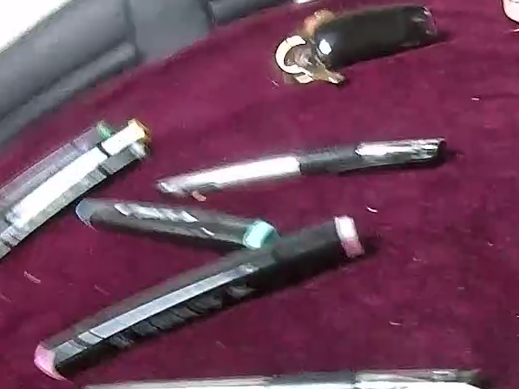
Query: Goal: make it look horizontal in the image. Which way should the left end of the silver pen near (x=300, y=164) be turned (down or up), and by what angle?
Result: turn it 8° up
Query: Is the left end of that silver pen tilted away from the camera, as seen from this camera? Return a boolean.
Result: true
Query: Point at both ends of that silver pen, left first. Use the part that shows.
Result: (x=158, y=191) and (x=444, y=151)
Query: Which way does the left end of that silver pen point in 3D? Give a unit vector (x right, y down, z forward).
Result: (-0.86, 0.10, 0.50)
